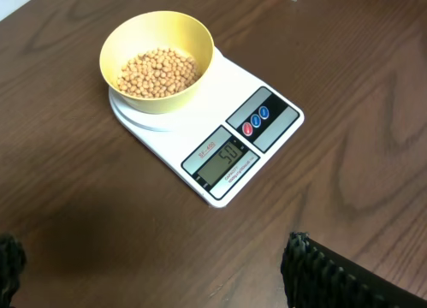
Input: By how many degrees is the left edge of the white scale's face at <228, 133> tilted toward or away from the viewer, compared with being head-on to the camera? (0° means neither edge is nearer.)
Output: 12° toward.
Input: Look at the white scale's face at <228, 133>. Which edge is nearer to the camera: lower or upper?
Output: Lower.
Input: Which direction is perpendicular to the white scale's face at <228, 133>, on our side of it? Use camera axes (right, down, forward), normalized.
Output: (0.15, -0.37, -0.92)
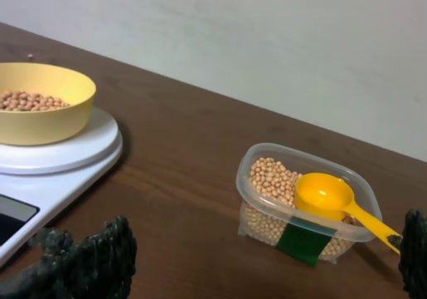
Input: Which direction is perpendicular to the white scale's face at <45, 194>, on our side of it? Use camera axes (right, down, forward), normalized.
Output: (0.14, -0.78, -0.61)
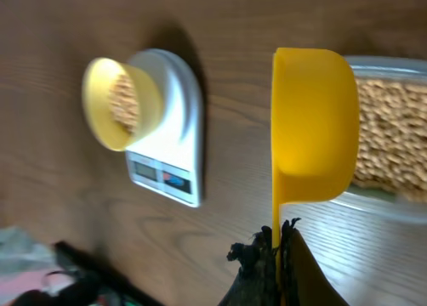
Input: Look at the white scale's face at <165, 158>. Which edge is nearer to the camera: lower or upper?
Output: Upper.
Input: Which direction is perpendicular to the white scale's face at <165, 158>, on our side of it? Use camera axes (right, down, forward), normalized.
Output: (-0.65, 0.32, -0.69)
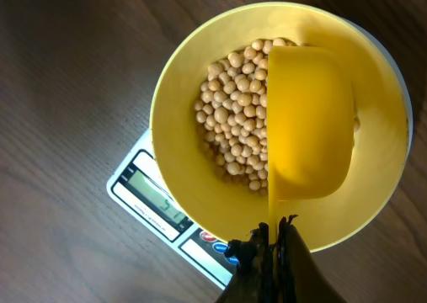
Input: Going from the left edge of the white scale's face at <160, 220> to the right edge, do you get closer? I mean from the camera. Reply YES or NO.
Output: YES
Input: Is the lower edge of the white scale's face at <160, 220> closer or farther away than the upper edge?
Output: Farther away.
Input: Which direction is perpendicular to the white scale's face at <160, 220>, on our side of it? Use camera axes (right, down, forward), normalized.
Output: (-0.34, 0.38, -0.86)
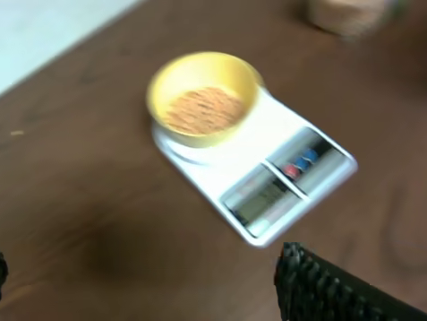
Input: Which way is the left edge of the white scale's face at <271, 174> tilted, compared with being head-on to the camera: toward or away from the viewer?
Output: Toward.
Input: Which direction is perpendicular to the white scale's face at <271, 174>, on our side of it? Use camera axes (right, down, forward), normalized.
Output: (0.07, -0.44, -0.90)
